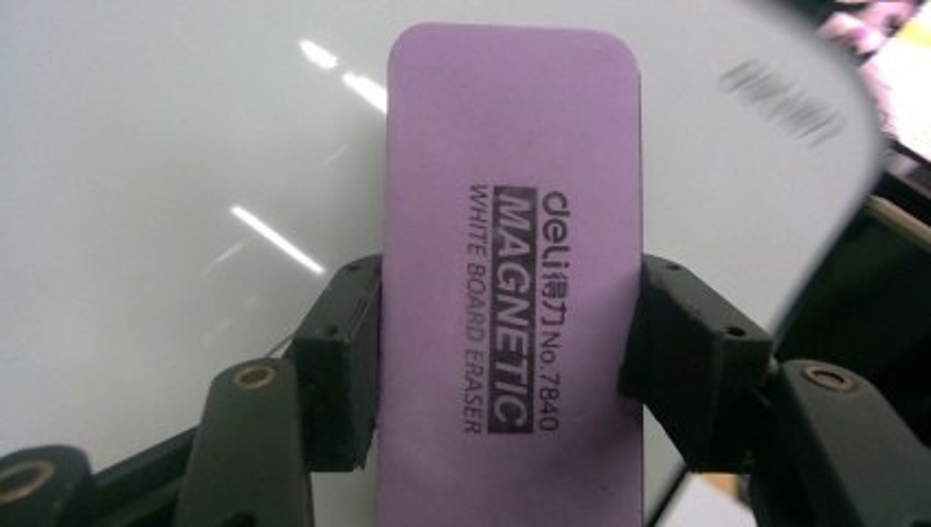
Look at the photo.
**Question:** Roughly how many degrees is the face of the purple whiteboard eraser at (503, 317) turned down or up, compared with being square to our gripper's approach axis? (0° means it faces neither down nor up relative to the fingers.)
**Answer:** up by 20 deg

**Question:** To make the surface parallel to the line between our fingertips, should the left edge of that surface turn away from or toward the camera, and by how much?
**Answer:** turn it away from the camera by 2 deg

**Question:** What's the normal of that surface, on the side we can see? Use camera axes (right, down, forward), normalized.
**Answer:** x=0.05, y=-0.03, z=-1.00

